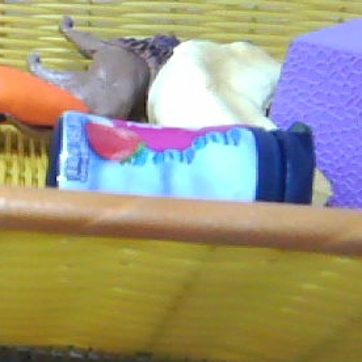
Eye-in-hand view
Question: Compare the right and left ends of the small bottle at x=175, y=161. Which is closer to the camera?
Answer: Left.

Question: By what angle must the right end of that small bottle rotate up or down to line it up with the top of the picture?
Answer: Turn it up by 5 deg.

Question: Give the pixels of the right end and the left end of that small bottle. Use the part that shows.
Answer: x=317, y=172 and x=49, y=150

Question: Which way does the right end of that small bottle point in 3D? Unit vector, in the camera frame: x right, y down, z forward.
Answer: [0.97, 0.12, 0.20]

